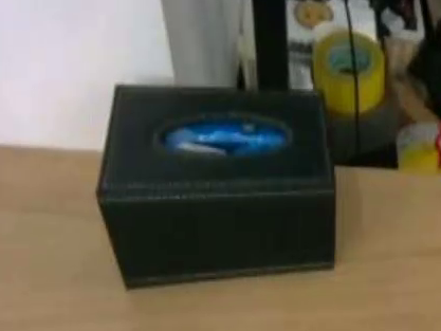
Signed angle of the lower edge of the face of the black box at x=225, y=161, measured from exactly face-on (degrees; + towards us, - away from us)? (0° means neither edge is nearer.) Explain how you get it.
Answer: Normal (right, down, forward): (-0.10, -0.76, -0.64)
Result: 50
